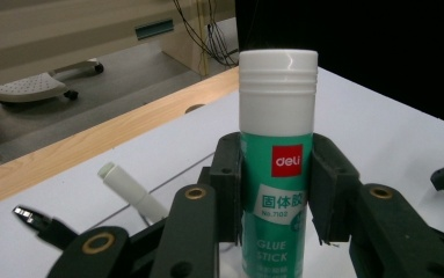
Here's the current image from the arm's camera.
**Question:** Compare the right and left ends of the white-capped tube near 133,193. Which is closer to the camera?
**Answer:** the left end

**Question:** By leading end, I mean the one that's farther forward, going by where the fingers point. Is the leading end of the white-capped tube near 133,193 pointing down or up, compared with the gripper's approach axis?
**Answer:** down

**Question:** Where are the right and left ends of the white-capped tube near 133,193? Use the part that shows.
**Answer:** 163,219 and 103,166

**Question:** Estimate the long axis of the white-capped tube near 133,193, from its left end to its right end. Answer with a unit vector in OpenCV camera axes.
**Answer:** (0.53, 0.72, 0.44)

